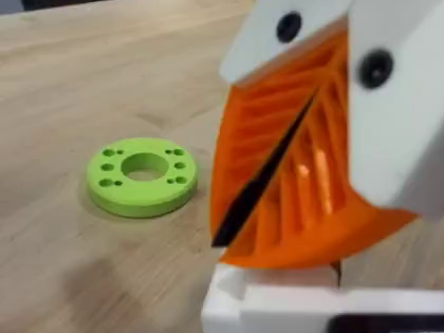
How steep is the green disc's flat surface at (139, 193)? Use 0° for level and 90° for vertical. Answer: 1 degree
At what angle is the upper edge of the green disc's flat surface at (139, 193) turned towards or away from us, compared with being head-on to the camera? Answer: away from us by 44 degrees
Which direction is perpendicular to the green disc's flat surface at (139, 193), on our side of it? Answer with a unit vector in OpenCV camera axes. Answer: [0.10, -0.74, -0.66]
